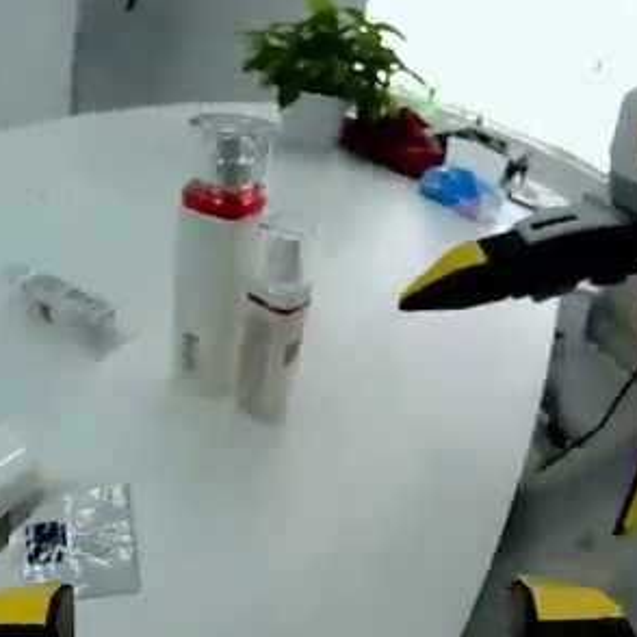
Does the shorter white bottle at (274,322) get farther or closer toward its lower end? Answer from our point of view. Farther.
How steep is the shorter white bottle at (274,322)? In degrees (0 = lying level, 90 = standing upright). 86 degrees.
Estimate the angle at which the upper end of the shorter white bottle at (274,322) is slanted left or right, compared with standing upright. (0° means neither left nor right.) Left by 2 degrees.
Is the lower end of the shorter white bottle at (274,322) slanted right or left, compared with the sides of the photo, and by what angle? Left by 9 degrees.
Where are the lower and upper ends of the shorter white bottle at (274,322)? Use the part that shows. (258,418) and (290,226)
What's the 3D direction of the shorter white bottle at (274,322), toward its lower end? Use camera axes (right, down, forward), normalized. x=-0.19, y=0.86, z=0.48
